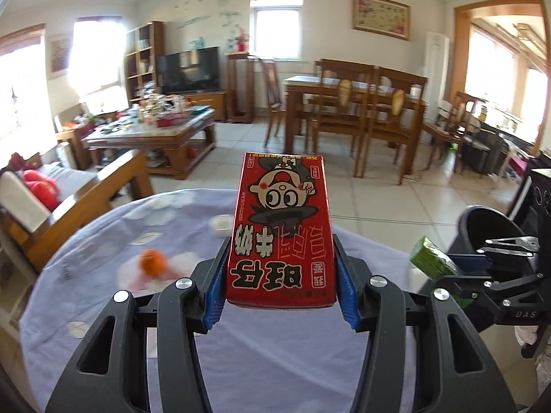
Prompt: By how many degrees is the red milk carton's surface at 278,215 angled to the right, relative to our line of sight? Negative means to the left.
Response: 4

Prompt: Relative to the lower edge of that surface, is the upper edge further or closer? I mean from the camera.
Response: Further.

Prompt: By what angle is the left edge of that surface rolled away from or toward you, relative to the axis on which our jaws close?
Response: 3° toward me.

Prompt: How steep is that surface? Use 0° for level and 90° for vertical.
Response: 22°.

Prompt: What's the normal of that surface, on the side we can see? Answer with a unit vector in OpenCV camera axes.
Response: (0.05, -0.49, -0.87)

